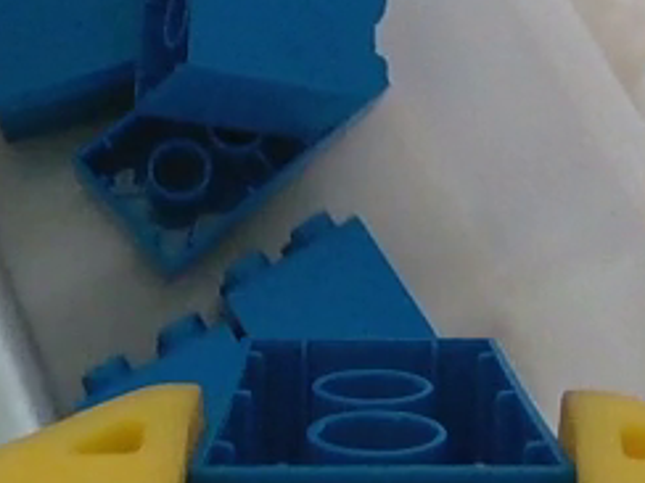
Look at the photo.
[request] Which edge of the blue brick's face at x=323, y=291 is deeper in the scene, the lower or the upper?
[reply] Upper
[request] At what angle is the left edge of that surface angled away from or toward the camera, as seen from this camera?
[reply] Toward by 13 deg
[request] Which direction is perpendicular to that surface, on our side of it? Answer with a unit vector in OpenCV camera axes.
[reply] x=0.22, y=-0.20, z=-0.96
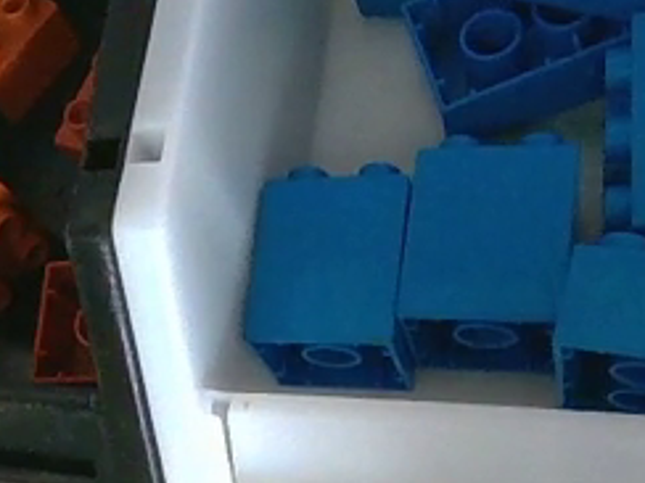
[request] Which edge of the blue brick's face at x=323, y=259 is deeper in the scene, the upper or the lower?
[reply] Upper
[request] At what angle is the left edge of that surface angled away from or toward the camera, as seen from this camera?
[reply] Away by 14 deg
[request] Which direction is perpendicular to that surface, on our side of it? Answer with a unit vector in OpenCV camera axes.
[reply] x=-0.22, y=-0.42, z=-0.88
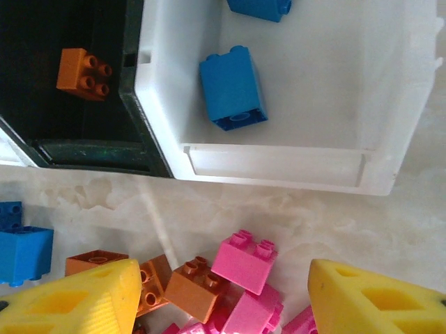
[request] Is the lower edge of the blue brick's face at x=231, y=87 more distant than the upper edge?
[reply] No
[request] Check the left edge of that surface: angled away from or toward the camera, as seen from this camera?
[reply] Away
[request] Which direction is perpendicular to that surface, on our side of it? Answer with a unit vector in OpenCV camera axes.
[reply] x=-0.29, y=-0.08, z=-0.95
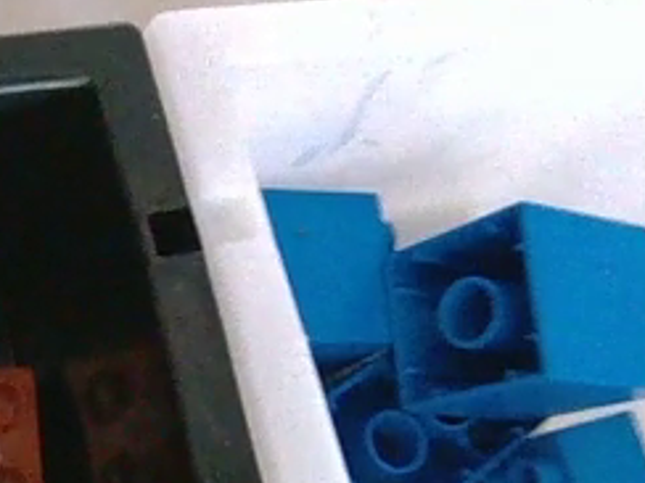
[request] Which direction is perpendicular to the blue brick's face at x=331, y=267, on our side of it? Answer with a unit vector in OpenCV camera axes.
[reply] x=0.47, y=-0.38, z=-0.80
